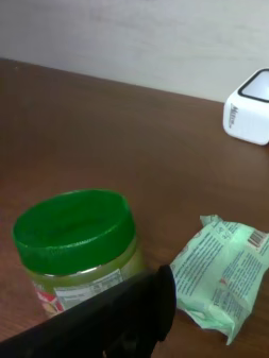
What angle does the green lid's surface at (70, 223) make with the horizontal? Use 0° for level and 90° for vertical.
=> 4°.
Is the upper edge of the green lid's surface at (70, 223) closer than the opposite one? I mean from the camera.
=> No.
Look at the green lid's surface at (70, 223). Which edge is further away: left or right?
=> The left edge.
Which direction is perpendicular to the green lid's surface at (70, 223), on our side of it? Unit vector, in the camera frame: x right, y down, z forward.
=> (-0.18, -0.81, -0.57)
